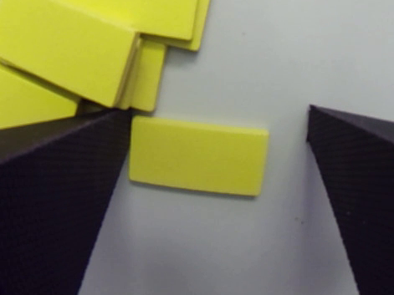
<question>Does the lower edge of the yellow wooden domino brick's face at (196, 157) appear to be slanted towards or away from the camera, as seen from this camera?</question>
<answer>away</answer>
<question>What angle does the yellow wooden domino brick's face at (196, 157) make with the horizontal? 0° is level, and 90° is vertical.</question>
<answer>1°</answer>
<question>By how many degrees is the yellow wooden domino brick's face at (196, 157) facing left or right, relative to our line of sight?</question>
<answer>7° left</answer>
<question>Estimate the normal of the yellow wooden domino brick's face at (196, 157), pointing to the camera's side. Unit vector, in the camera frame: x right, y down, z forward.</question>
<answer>[-0.11, 0.34, -0.93]</answer>
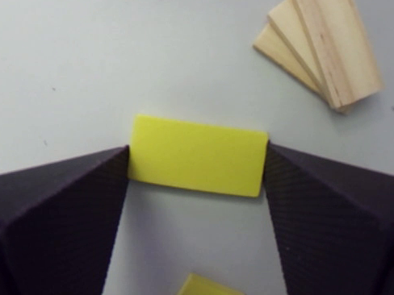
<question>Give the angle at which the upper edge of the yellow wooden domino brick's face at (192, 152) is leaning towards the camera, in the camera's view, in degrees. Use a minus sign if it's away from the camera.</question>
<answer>4</answer>
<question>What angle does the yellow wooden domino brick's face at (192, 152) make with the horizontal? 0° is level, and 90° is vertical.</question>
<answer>4°</answer>
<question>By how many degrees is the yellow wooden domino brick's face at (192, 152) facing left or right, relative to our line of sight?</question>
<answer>4° left</answer>
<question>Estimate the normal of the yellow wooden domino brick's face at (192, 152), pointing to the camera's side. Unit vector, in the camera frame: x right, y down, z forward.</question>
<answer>[-0.06, 0.06, -1.00]</answer>
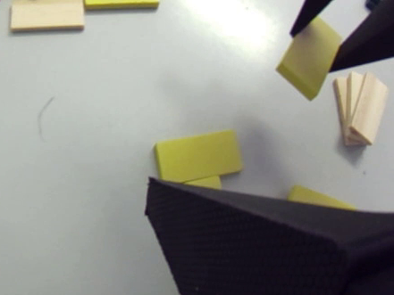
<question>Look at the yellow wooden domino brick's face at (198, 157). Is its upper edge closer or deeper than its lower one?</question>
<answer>deeper</answer>
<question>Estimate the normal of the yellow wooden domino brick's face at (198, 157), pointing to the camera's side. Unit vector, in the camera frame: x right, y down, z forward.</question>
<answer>[0.27, -0.25, -0.93]</answer>
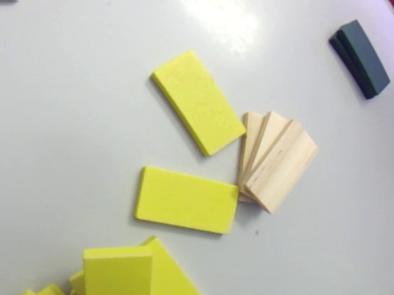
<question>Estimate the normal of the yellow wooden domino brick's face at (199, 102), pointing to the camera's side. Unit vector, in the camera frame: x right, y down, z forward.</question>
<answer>[0.33, -0.07, -0.94]</answer>
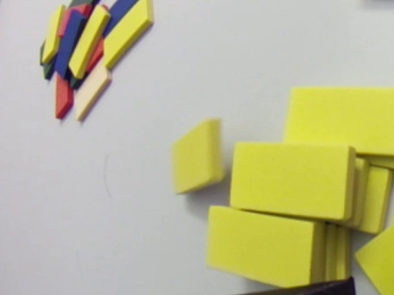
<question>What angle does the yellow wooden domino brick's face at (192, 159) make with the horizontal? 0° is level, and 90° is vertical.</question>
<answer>16°</answer>
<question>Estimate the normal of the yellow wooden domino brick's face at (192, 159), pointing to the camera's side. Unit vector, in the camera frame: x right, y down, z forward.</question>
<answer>[-0.86, -0.03, -0.51]</answer>
